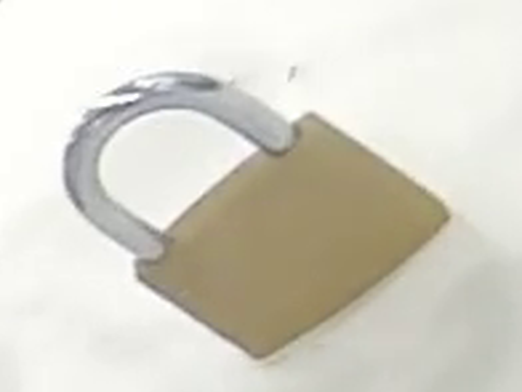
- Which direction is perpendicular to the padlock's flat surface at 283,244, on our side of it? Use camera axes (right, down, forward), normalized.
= x=0.08, y=0.43, z=-0.90
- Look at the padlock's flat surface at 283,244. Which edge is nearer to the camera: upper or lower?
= upper
